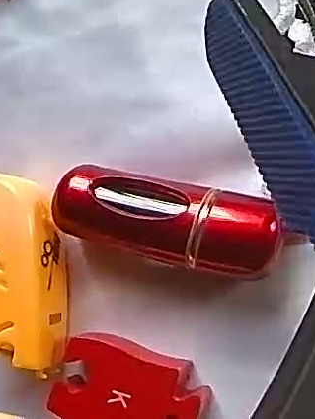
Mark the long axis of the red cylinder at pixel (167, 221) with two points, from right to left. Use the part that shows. (281, 243) and (55, 191)
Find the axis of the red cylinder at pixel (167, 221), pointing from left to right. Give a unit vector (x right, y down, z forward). x=0.91, y=0.26, z=-0.32
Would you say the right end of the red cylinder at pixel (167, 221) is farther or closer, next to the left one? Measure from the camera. closer
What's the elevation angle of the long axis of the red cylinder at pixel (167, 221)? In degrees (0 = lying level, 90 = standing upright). 5°
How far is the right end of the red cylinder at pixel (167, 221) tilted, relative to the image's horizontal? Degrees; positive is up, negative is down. -13
